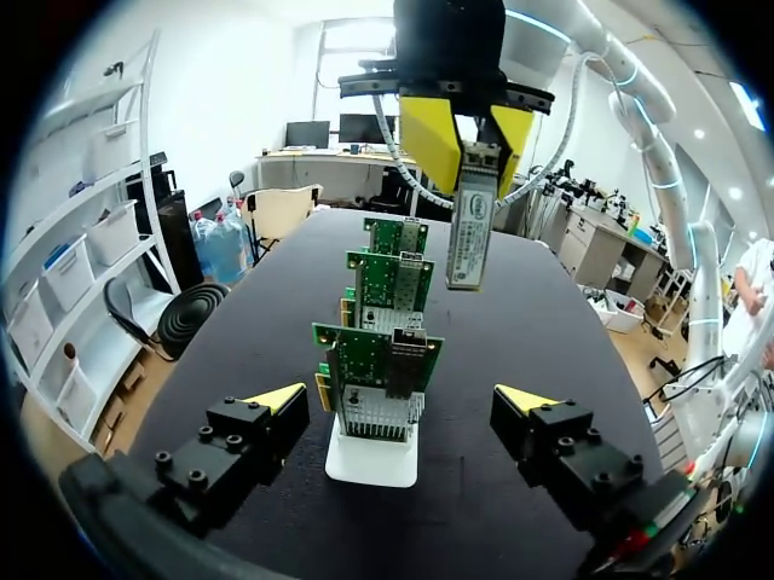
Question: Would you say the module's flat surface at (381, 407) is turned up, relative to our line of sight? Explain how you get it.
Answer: Normal (right, down, forward): (-0.08, 0.53, -0.84)
Result: No

